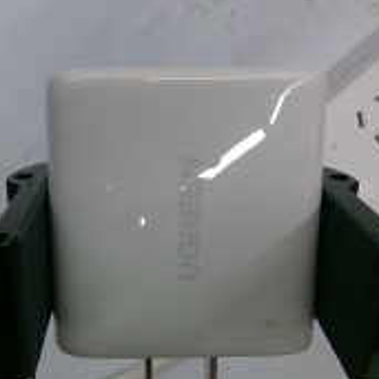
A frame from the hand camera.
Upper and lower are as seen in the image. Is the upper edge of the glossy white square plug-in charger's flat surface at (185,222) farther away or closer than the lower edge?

Closer.

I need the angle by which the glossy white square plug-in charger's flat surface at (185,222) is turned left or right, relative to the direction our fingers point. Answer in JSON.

{"direction": "left", "degrees": 1}

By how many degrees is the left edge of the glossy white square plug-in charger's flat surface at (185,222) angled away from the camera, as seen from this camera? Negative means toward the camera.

-5

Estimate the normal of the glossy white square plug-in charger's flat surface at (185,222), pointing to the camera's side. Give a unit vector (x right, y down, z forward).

x=0.10, y=0.17, z=-0.98

